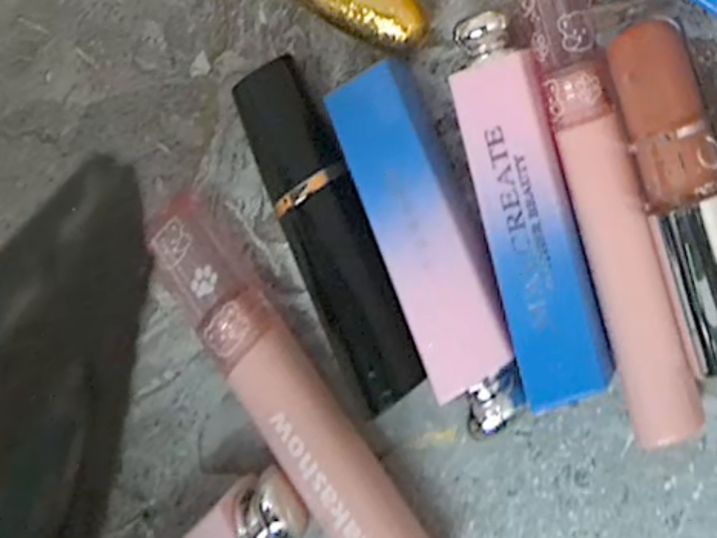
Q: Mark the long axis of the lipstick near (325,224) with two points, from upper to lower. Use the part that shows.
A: (260,66) and (396,400)
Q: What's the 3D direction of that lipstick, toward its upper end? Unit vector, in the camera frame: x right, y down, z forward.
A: [-0.48, -0.88, 0.00]
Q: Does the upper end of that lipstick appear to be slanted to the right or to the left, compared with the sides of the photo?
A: To the left.
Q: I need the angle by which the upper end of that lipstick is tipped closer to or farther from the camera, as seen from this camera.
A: Farther from the camera by 3 degrees.
